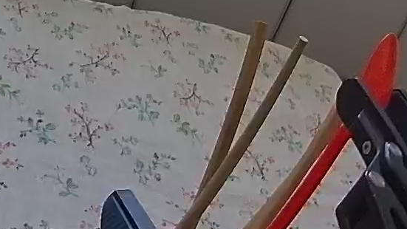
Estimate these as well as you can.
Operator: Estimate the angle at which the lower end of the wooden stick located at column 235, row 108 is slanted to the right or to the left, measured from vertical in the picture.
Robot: Left by 19°
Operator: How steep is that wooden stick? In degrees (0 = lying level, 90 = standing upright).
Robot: 63°
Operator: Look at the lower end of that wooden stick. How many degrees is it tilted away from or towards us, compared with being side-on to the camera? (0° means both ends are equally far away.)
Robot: Away by 8°
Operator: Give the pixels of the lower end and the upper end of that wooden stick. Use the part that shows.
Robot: column 202, row 193 and column 262, row 21
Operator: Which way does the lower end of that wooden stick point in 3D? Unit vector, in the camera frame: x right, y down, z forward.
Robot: (-0.34, 0.93, 0.17)
